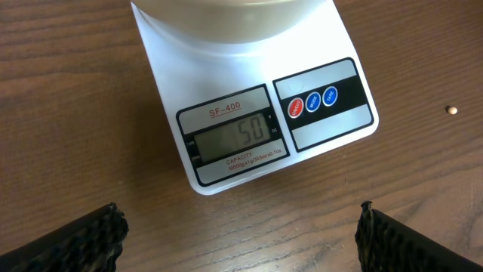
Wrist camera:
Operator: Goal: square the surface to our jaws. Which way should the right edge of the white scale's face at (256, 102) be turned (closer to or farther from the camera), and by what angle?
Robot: turn it 8° closer to the camera
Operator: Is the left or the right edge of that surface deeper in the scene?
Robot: right
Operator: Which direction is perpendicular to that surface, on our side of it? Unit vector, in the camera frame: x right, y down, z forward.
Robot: (0.13, -0.04, -0.99)
